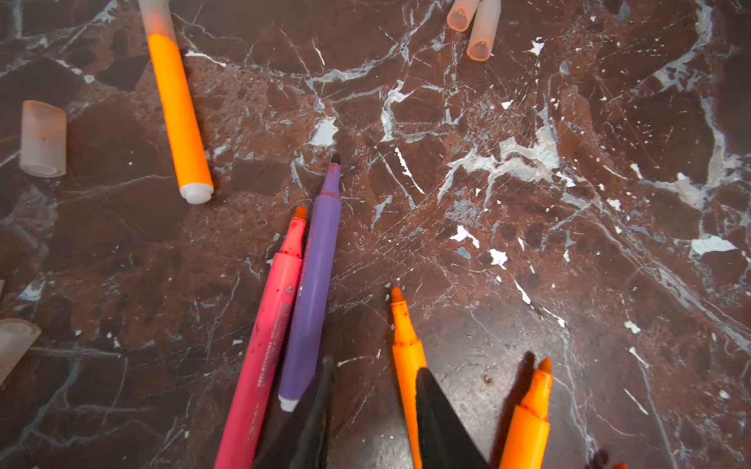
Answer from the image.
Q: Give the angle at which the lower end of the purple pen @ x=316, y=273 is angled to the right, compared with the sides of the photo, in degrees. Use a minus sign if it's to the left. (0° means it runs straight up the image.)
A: -10
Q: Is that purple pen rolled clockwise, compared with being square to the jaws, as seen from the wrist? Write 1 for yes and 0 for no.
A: 1
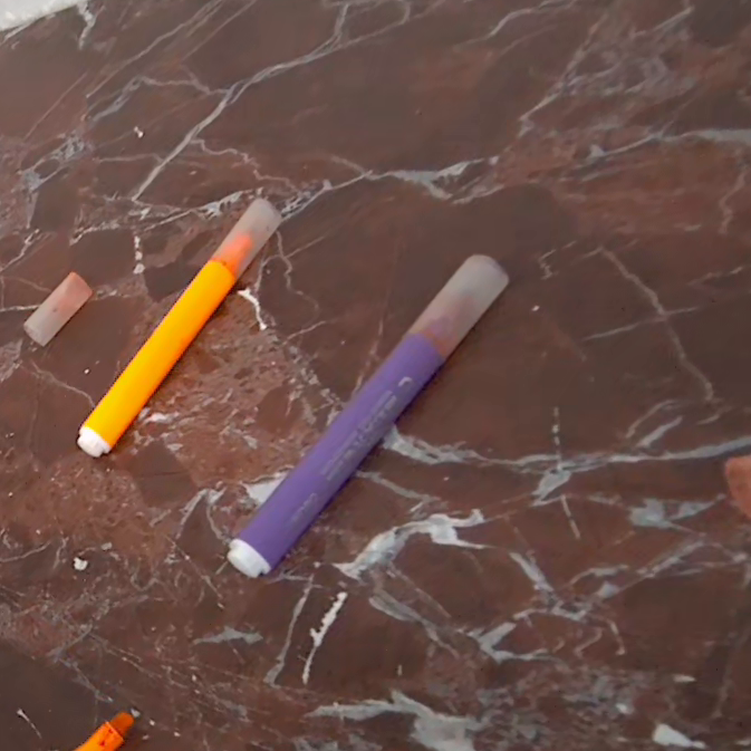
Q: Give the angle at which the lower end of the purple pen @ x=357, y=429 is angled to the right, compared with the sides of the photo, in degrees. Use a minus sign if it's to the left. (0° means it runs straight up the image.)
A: -40
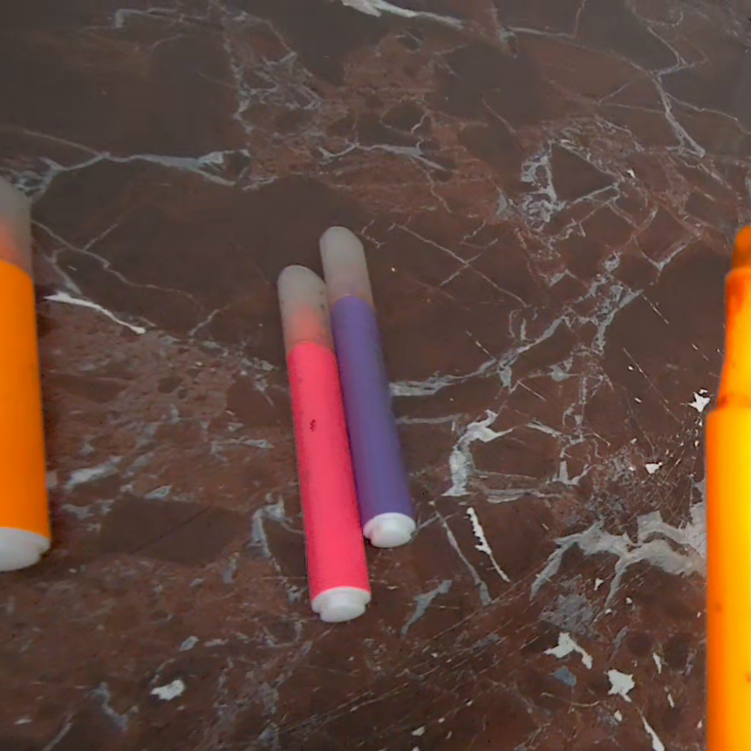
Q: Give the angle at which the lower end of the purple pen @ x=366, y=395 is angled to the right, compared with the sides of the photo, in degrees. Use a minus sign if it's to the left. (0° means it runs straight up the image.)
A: 10
